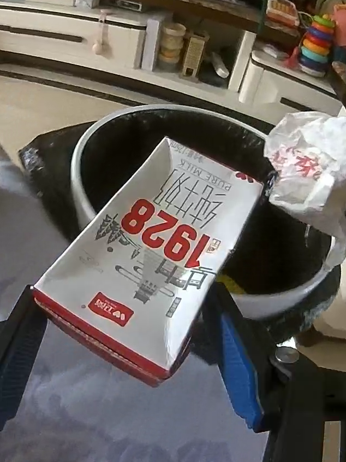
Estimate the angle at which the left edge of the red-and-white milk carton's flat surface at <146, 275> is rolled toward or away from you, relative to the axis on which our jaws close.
3° toward
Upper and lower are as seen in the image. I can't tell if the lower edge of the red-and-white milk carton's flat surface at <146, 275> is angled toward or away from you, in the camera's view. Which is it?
Toward
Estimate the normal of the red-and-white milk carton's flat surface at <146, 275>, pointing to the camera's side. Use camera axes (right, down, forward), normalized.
x=0.18, y=-0.57, z=-0.80
